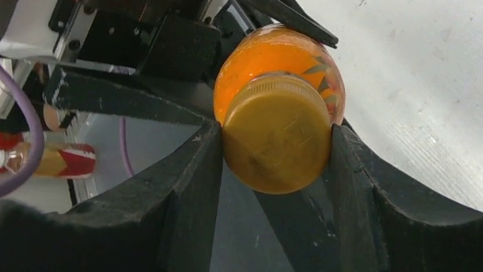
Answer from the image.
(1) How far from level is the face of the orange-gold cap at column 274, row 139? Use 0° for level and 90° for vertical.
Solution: 49 deg
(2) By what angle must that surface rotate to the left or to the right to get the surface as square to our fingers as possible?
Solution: turn it to the left by 1 deg
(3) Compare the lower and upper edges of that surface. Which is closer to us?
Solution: the upper edge
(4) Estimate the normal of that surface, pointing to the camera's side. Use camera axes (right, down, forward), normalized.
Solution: [-0.07, 0.38, -0.92]
